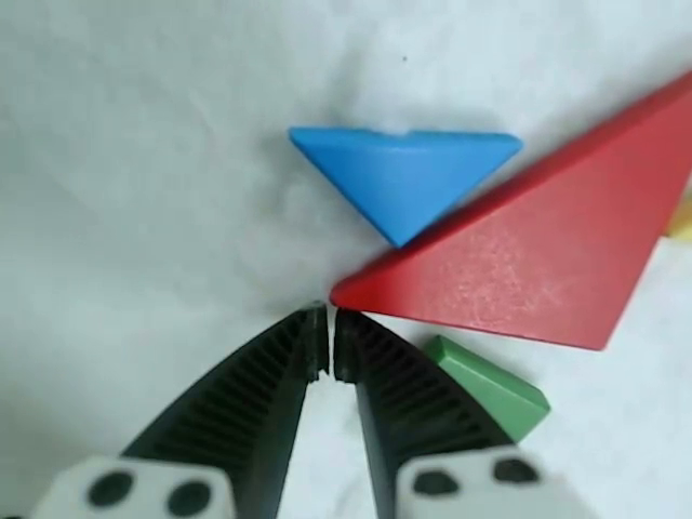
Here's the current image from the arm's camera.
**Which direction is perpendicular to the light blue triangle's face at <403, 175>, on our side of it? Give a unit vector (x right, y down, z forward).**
[0.11, 0.45, -0.88]

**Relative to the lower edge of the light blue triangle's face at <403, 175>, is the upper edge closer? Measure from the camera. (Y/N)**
Y

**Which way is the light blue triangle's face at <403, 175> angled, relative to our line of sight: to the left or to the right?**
right

